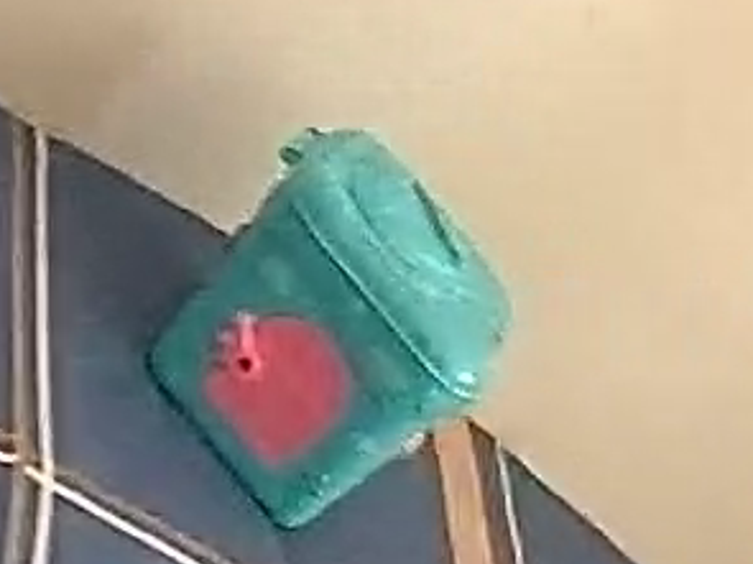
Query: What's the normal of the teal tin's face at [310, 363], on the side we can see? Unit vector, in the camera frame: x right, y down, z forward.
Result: x=-0.24, y=0.32, z=-0.92
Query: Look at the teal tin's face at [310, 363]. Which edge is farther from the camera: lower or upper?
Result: Lower
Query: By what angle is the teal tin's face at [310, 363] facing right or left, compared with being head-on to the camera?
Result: Left by 18°
